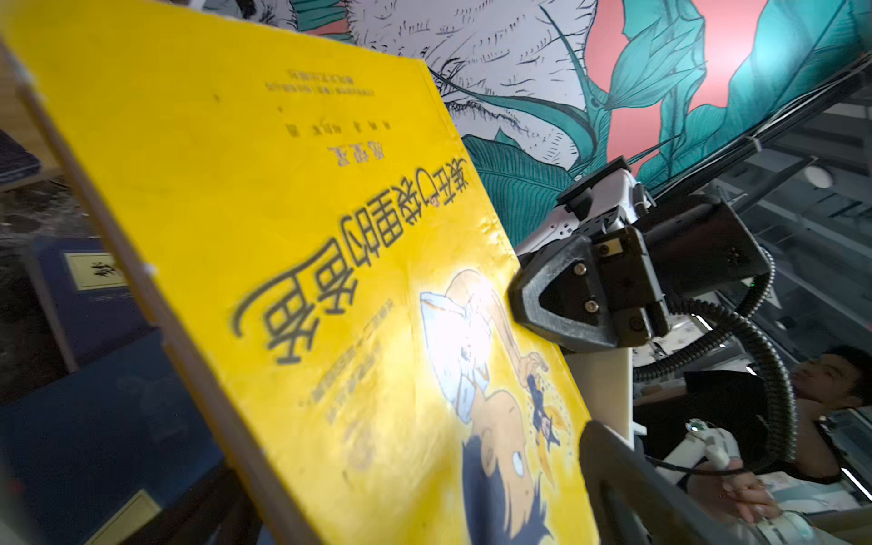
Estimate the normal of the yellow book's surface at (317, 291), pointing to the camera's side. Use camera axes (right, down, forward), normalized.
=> [0.75, -0.33, -0.58]
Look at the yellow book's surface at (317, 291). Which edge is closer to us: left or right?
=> left
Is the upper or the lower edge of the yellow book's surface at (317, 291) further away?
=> upper
